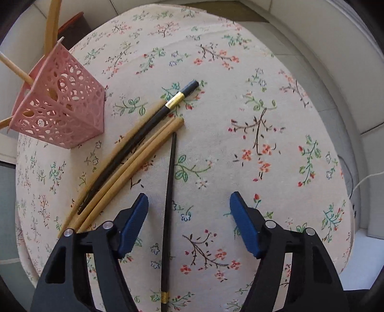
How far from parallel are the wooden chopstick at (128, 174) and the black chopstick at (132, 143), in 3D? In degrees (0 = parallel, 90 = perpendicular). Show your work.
Ends: upper (182, 118); lower (79, 232)
Axis, lower to upper (right, down, forward): x=0.71, y=-0.71, z=0.06
Other ends: upper (197, 81); lower (77, 214)
Other axis, lower to upper: x=0.70, y=-0.71, z=0.05
Result: 1°.

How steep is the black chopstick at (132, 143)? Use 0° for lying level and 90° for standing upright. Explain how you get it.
Ends: upper (197, 81); lower (77, 214)
Axis, lower to upper (right, down, forward): x=0.70, y=-0.71, z=0.05
Up: x=-0.10, y=-0.19, z=-0.98
Result: 1°.

